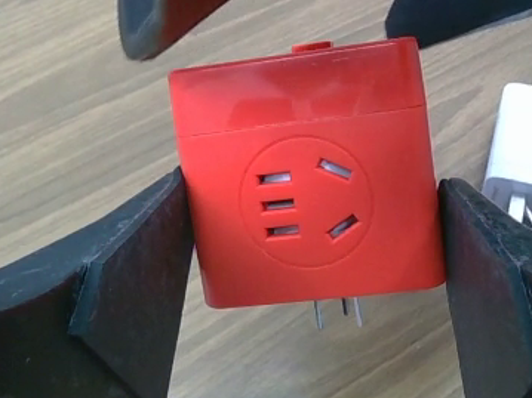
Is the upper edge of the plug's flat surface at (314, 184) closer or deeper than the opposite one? closer
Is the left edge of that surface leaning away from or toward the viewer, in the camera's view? away
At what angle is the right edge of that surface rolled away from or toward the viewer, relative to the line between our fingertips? toward by 5 deg
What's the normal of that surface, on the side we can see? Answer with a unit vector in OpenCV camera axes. x=-0.22, y=0.28, z=-0.93
